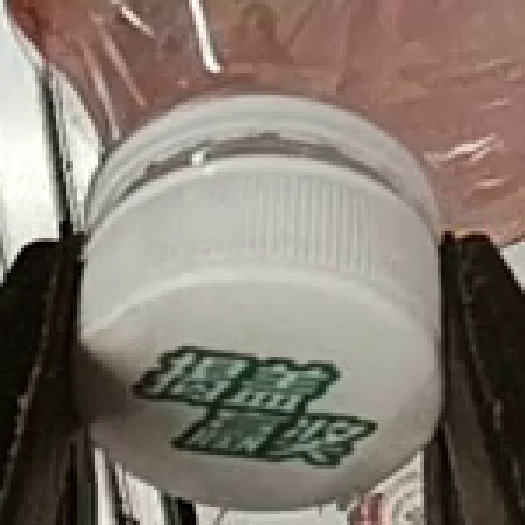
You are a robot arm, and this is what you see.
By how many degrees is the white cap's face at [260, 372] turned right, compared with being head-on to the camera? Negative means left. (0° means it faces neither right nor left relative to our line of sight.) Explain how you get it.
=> Normal (right, down, forward): (-0.02, 0.60, -0.80)
Result: -2
